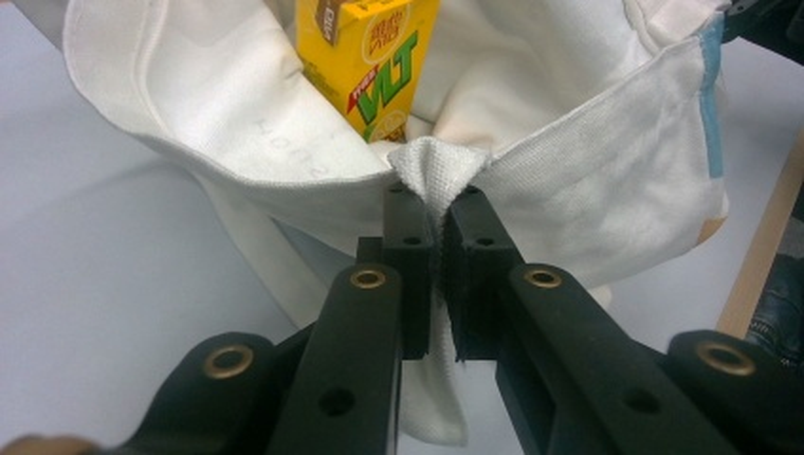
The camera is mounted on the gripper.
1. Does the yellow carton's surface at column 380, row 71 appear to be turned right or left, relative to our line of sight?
right
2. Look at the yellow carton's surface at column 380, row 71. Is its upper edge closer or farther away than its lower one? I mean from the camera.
closer
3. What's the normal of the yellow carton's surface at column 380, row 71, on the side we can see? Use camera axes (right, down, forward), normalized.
(0.73, 0.62, -0.31)
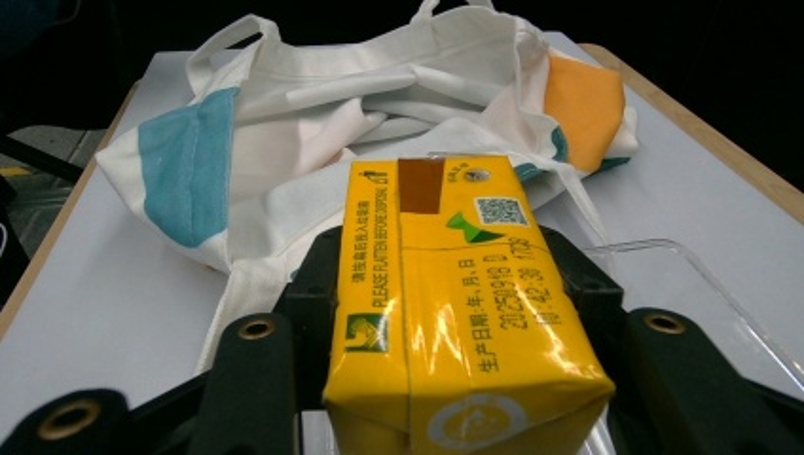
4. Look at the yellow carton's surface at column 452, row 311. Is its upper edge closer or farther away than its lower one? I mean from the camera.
farther away
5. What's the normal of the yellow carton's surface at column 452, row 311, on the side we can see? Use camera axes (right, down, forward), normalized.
(-0.02, -0.71, -0.70)
